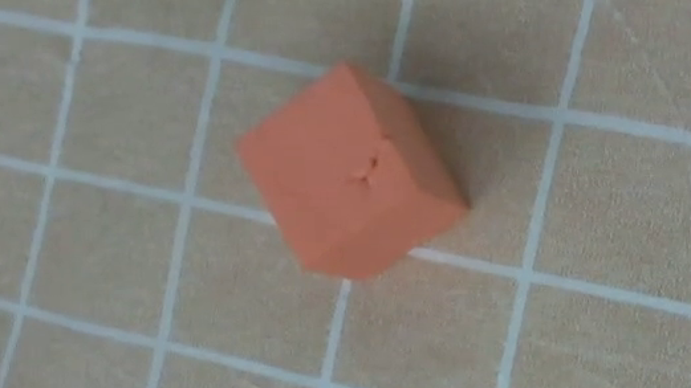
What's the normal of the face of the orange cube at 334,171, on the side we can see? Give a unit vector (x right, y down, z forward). x=-0.41, y=-0.11, z=-0.90
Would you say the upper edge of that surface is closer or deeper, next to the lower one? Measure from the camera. deeper
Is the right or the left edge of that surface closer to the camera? the right edge
